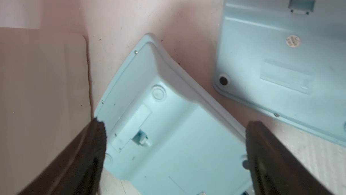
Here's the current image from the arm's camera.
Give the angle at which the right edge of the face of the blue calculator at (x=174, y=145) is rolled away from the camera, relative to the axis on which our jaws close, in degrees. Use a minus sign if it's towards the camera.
-10
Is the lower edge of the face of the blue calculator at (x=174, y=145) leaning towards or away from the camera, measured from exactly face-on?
away from the camera
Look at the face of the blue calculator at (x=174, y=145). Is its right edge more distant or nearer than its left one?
nearer
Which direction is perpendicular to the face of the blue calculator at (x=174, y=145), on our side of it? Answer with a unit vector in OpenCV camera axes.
(-0.20, 0.58, -0.79)
